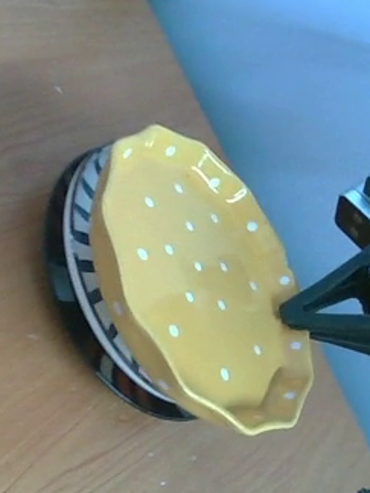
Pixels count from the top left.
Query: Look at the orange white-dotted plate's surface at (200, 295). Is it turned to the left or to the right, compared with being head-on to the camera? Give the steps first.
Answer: Normal (right, down, forward): x=0.76, y=-0.40, z=-0.51
Result: Right.
